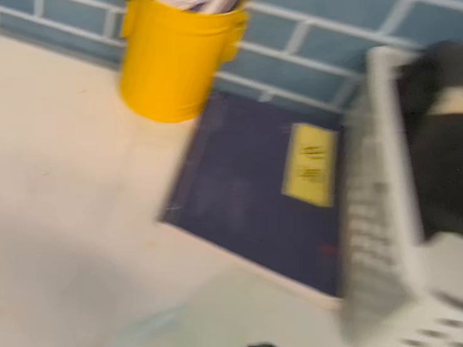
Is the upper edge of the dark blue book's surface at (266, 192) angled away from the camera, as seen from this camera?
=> yes
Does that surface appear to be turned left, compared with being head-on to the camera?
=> no
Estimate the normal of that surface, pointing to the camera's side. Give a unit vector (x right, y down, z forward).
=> (0.32, -0.62, -0.72)
